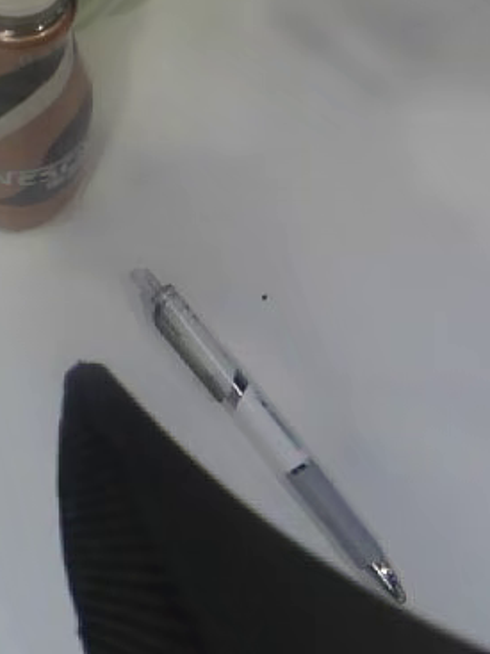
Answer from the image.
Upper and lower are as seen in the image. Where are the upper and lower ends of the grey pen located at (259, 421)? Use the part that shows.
(135, 271) and (406, 601)
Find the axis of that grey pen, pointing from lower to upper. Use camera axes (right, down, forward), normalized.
x=-0.63, y=-0.78, z=0.07
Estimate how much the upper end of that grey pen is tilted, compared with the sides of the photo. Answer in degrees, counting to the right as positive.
-39
